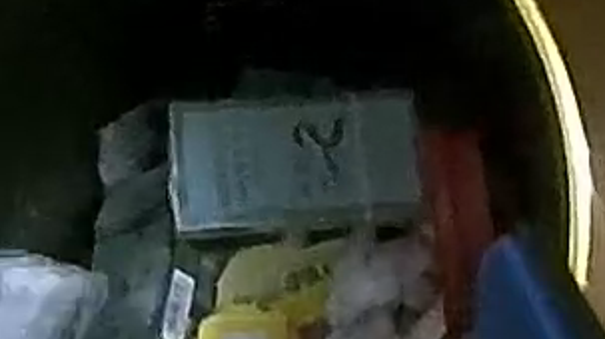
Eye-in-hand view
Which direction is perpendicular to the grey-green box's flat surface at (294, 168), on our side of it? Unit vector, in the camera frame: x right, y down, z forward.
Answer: x=0.06, y=-0.19, z=-0.98
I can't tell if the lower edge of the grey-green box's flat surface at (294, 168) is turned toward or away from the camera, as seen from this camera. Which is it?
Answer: Toward.
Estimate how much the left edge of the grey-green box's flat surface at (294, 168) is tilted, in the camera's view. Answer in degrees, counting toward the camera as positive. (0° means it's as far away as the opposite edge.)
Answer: 3
